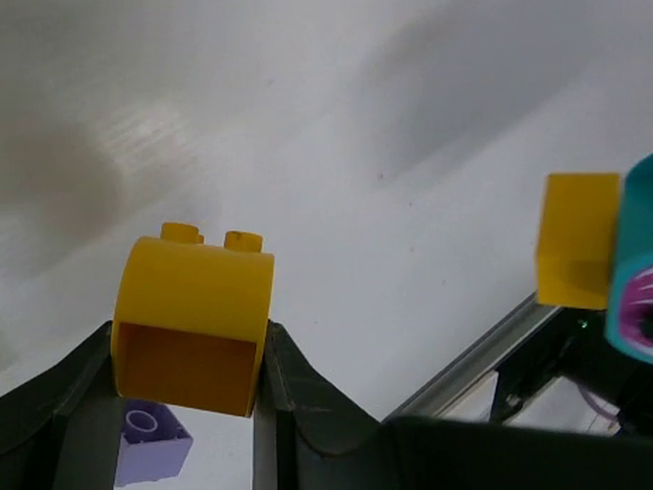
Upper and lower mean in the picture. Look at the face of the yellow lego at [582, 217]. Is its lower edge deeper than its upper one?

no

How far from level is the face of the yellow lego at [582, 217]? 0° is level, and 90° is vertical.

89°

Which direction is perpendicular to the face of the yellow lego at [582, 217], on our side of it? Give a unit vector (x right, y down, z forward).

x=-0.35, y=-0.51, z=-0.79

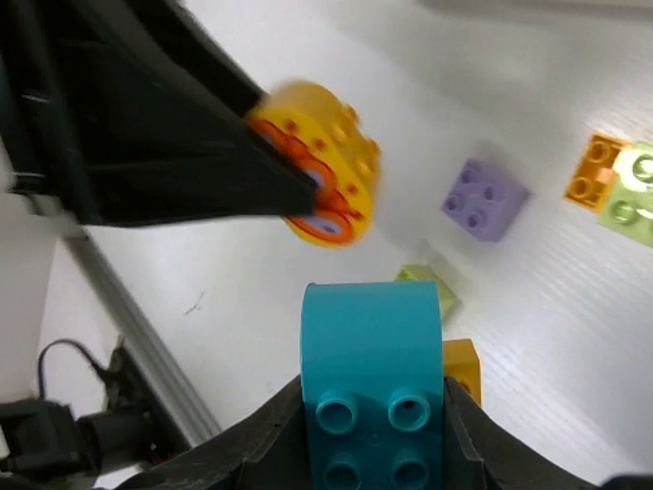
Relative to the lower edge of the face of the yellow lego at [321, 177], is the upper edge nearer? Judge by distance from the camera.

yes

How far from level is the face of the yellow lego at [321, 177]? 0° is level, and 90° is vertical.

43°

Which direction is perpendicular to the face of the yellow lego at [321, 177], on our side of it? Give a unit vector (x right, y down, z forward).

x=-0.24, y=0.53, z=-0.82

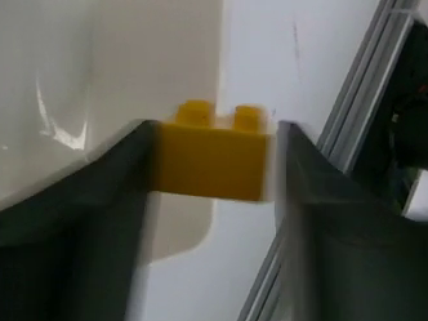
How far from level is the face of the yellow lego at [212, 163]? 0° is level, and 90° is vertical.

49°

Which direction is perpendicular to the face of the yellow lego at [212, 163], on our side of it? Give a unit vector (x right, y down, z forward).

x=-0.14, y=0.17, z=-0.97

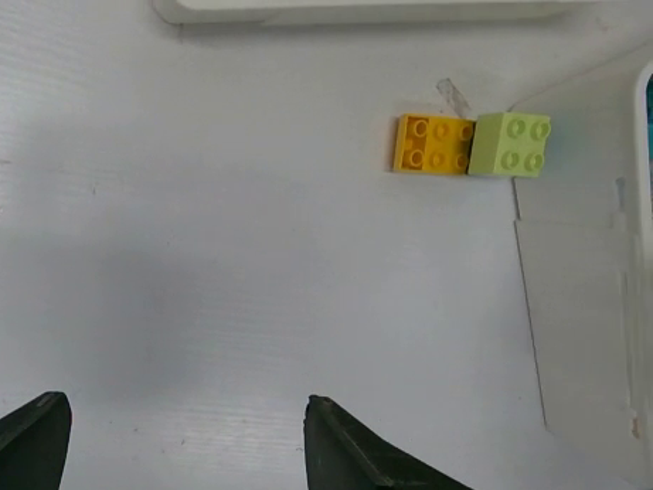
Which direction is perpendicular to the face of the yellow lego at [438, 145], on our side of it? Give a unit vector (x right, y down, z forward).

x=0.37, y=0.12, z=-0.92

